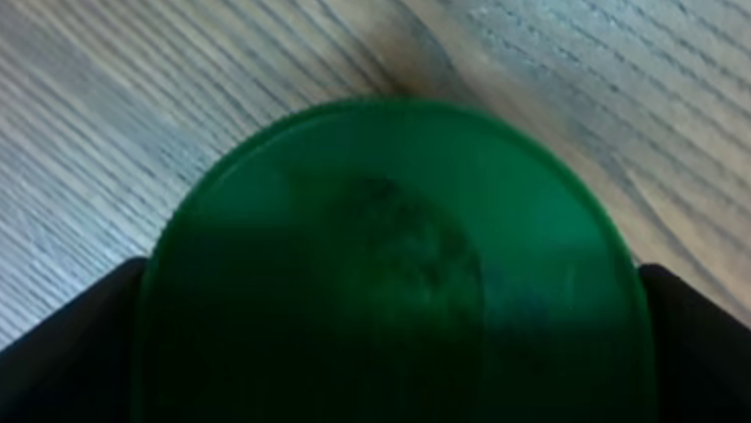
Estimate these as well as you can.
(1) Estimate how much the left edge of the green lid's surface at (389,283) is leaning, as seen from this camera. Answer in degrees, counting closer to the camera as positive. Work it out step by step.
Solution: Normal (right, down, forward): [-0.08, 0.04, -1.00]
Result: -3
